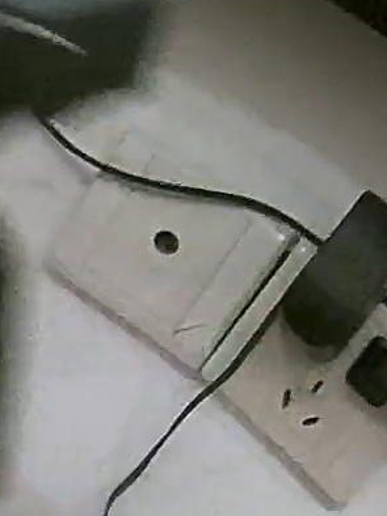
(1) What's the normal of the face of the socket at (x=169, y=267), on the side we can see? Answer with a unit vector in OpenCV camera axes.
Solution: (-0.10, -0.18, -0.98)
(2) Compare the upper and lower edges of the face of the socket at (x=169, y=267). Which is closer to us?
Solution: the lower edge
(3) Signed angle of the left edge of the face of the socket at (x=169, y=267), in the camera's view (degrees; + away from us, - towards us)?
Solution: 8
